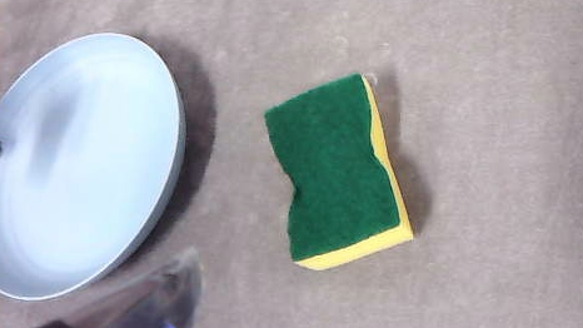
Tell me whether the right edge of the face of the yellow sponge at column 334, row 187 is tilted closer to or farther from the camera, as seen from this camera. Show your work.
Normal (right, down, forward): x=-0.50, y=-0.28, z=-0.82
Result: Closer to the camera
